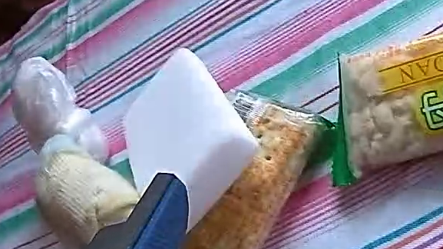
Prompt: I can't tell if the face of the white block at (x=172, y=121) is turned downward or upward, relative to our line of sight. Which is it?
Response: Up.

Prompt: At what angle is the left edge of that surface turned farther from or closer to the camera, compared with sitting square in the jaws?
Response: Farther by 36°.

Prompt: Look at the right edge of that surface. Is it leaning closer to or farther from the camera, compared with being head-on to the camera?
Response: Closer.

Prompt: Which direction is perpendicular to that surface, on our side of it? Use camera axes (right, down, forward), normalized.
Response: [-0.70, -0.46, -0.55]

